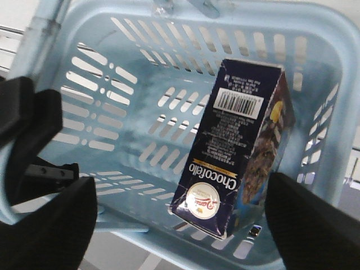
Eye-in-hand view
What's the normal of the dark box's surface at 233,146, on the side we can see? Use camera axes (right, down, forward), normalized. (-0.36, -0.19, -0.91)
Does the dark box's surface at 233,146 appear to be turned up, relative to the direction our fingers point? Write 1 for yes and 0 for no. 1
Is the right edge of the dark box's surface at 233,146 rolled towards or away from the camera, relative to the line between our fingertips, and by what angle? 22 deg towards
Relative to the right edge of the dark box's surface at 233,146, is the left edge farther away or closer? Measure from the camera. farther away
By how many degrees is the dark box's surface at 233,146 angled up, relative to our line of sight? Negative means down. 9
